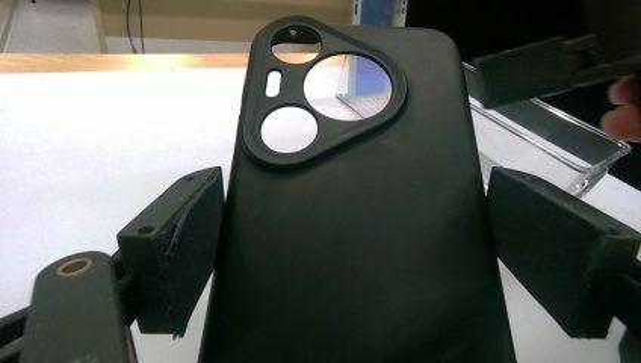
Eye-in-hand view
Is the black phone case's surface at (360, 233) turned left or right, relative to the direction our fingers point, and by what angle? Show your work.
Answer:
Normal (right, down, forward): [-0.02, -0.34, -0.94]
Fingers: [0.00, -0.32, 0.95]
Result: 1 degree left
